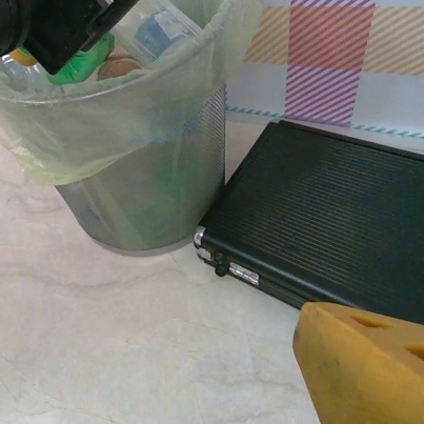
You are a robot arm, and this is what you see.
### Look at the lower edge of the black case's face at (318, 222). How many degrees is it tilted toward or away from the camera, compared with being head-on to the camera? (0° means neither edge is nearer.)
Toward the camera by 34 deg

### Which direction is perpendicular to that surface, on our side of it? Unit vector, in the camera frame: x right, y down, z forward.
(-0.08, -0.57, -0.82)

